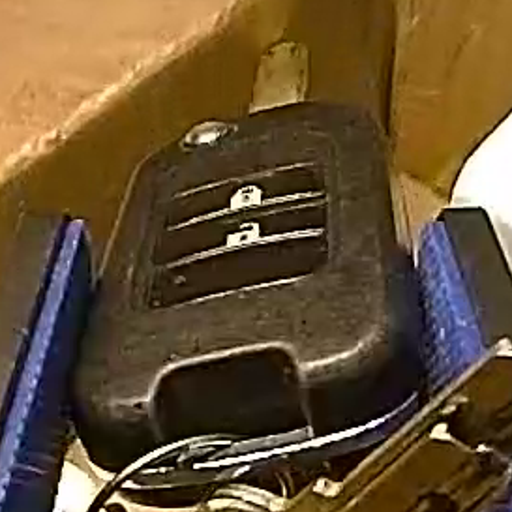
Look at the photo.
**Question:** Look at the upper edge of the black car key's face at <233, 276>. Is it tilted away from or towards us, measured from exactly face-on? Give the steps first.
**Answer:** Normal (right, down, forward): [-0.17, -0.80, -0.57]
Result: away

